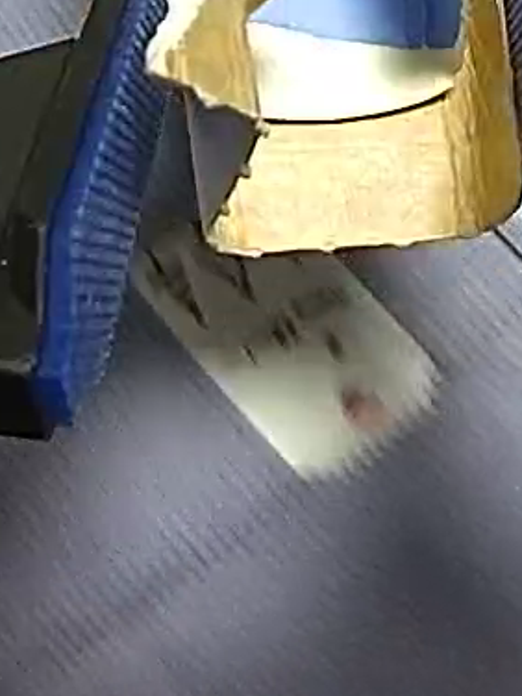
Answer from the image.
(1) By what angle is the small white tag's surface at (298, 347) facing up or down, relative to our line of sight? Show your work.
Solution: Normal (right, down, forward): (0.07, -0.11, -0.99)
Result: up by 6 degrees
